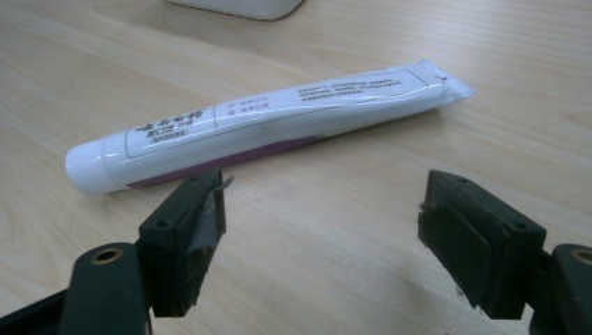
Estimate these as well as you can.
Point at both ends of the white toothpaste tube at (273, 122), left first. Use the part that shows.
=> (69, 176) and (469, 71)
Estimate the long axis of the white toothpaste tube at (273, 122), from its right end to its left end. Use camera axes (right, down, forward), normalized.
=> (-0.97, 0.26, -0.03)
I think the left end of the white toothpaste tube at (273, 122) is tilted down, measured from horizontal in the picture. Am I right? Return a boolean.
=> true
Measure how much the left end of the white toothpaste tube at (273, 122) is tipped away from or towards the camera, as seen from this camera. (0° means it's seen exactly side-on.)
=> 0 deg
